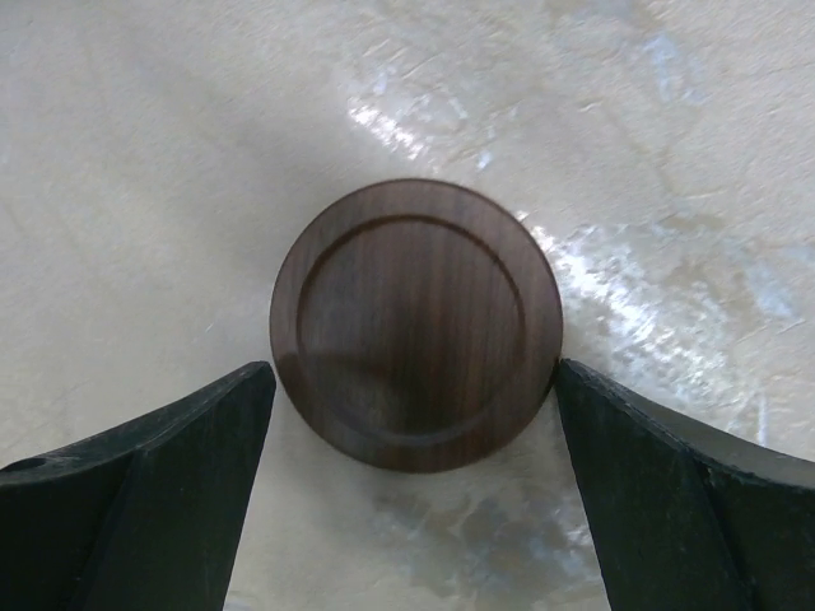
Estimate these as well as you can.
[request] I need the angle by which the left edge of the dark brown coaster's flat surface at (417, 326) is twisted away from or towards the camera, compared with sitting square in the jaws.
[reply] away by 6°
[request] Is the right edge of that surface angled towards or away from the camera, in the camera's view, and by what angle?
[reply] towards by 6°
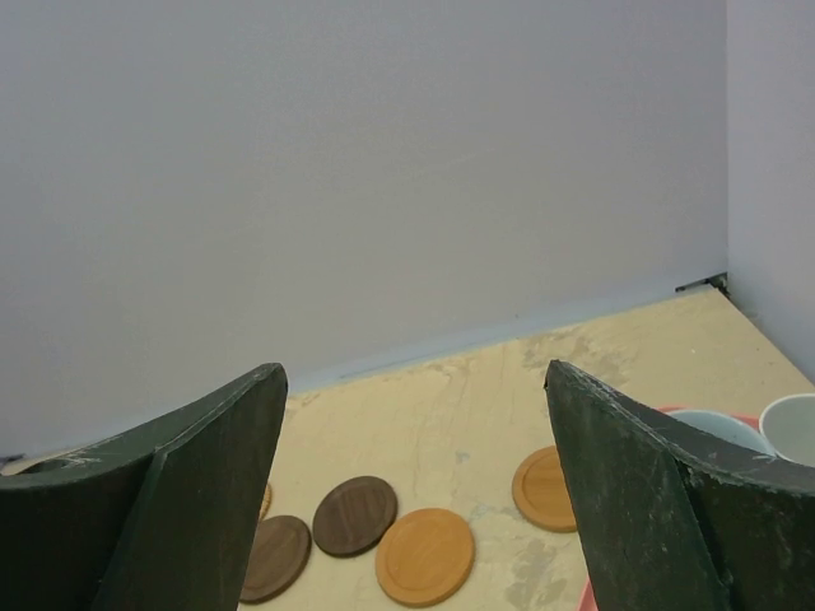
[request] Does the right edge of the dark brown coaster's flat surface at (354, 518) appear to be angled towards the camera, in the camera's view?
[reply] yes
